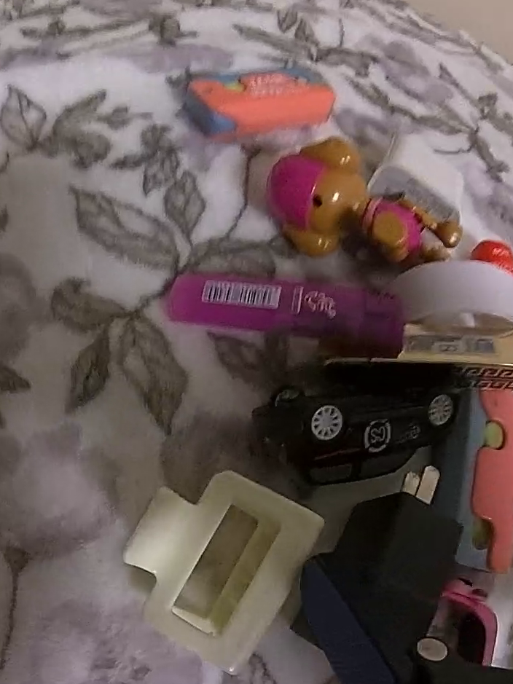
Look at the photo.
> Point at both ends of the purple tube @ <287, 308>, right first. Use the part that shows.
<404, 328> and <167, 295>
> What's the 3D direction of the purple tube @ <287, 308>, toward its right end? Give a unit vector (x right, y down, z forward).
[0.97, 0.13, -0.20]
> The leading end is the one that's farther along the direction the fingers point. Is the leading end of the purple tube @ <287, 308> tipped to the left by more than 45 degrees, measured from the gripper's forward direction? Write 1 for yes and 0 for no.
1
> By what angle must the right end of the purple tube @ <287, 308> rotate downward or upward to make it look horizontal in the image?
turn it 8 degrees up
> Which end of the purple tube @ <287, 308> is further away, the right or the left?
left
